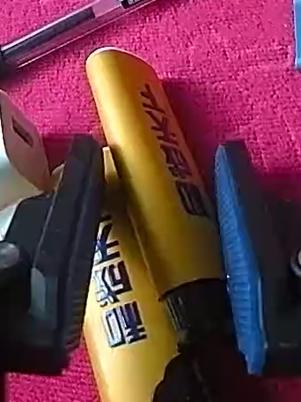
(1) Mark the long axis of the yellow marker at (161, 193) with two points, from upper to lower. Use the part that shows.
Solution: (116, 44) and (208, 340)
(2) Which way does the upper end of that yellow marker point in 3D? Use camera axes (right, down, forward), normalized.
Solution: x=-0.26, y=-0.88, z=0.40
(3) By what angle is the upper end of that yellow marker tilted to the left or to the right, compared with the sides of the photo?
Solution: To the left by 17 degrees
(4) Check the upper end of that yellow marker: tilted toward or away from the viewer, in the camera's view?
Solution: Away from the viewer
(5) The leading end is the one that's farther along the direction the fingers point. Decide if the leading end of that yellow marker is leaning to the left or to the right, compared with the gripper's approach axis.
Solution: To the left
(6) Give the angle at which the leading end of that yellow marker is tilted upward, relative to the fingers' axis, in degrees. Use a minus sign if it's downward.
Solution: 31
